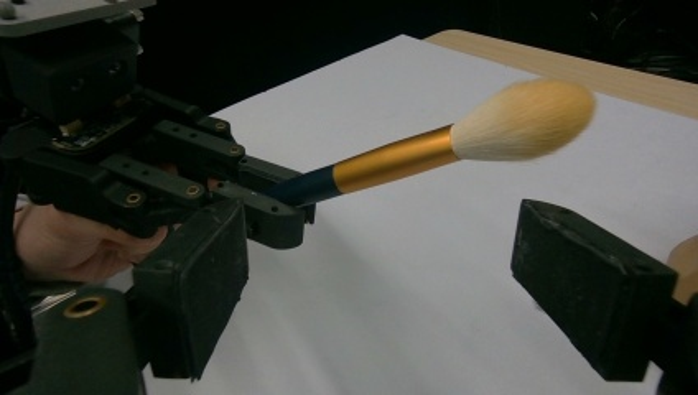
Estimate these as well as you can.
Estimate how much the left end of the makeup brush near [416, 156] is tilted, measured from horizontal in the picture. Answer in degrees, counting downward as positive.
17
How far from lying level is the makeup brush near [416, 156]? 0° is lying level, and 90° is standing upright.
23 degrees
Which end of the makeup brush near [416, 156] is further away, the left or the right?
the left end
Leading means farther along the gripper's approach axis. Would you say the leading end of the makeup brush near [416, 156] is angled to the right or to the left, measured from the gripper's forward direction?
to the left
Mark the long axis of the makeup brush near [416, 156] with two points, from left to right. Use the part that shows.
[267, 201] and [595, 101]
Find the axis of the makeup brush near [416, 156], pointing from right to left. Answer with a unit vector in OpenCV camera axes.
(-0.78, 0.20, 0.59)
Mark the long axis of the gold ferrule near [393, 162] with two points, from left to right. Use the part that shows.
[334, 181] and [455, 142]
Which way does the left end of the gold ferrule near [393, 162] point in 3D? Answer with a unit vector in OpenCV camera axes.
(-0.82, 0.23, 0.52)
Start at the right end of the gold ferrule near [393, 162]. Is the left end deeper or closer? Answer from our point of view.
deeper
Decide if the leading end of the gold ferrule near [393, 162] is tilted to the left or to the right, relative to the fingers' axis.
to the left
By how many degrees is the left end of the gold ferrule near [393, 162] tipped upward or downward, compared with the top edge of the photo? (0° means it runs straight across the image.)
downward by 18 degrees
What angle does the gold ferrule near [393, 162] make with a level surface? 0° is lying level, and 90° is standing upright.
21 degrees
